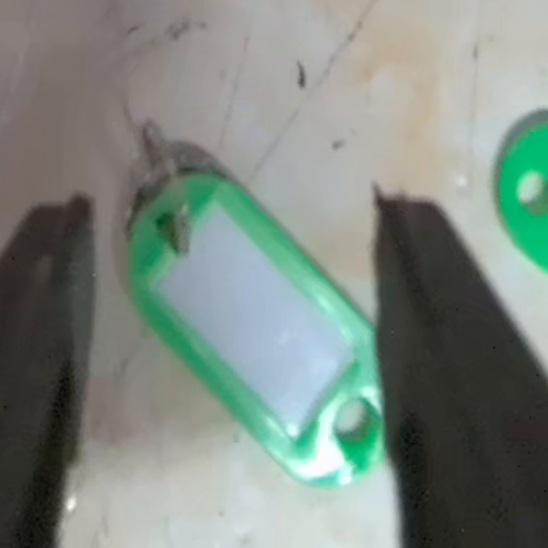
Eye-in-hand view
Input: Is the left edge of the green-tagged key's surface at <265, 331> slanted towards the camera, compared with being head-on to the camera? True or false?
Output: true
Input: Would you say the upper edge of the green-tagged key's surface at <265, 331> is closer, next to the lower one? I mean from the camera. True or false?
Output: true
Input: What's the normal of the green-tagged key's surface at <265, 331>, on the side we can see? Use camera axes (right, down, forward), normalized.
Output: [0.24, 0.22, -0.95]
